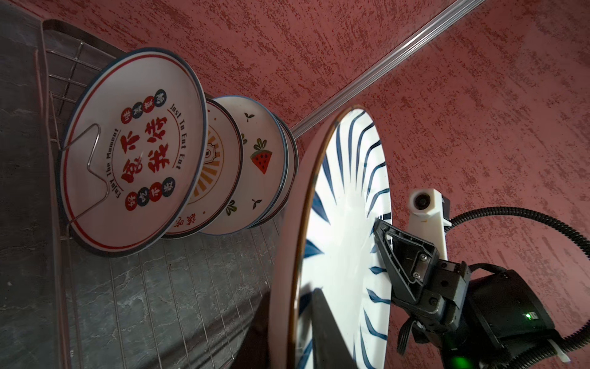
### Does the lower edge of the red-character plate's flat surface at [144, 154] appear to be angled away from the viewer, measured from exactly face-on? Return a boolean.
False

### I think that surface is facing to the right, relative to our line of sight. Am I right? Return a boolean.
False

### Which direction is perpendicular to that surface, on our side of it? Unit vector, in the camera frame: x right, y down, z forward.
x=-0.27, y=-0.16, z=-0.95

